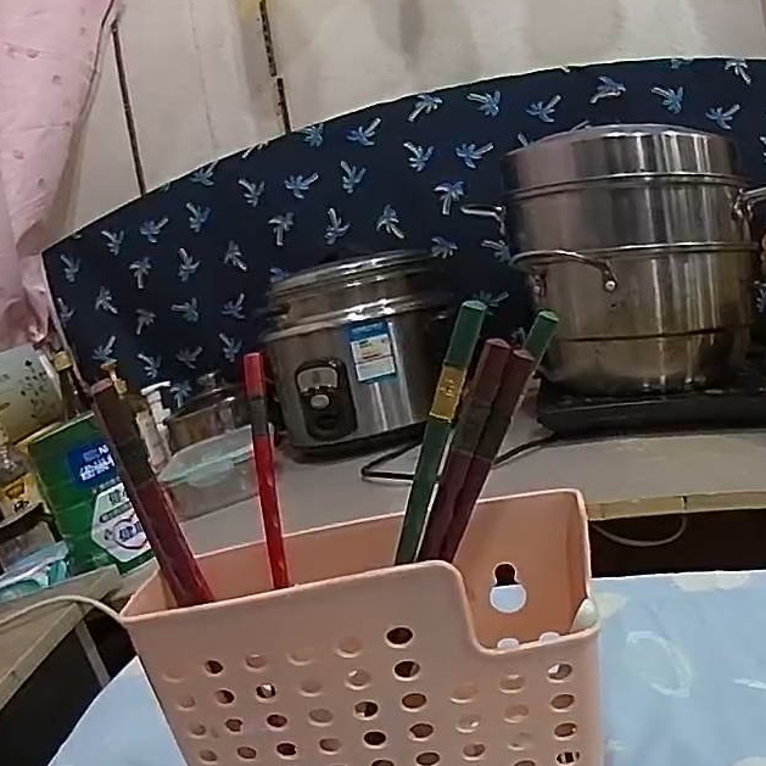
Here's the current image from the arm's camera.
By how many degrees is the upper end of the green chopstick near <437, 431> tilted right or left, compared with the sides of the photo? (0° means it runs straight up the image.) Right by 15 degrees.
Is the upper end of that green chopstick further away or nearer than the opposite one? Nearer.
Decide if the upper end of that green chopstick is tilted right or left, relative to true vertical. Right.
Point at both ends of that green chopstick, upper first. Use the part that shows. <474, 300> and <404, 564>
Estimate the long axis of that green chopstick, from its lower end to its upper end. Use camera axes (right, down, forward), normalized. (0.17, -0.92, -0.35)
